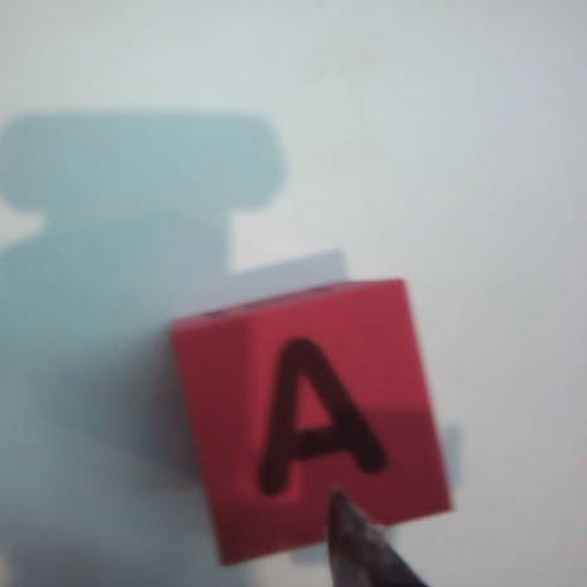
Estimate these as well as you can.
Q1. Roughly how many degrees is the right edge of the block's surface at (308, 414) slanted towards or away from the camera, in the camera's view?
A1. 14° away

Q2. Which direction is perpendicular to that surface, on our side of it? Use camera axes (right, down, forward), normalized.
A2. [0.22, 0.02, -0.98]

